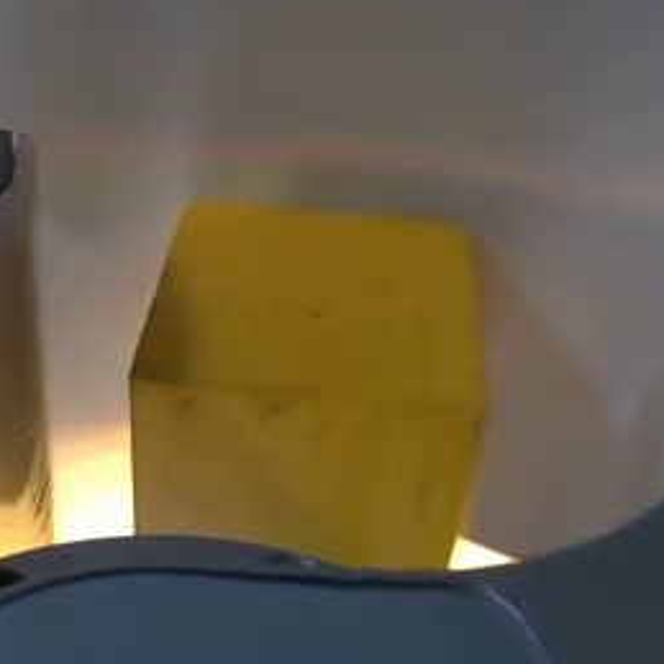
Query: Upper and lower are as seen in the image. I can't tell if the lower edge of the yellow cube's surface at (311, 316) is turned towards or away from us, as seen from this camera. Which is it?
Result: towards us
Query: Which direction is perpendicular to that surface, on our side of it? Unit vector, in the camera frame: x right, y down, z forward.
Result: (0.13, -0.77, -0.63)
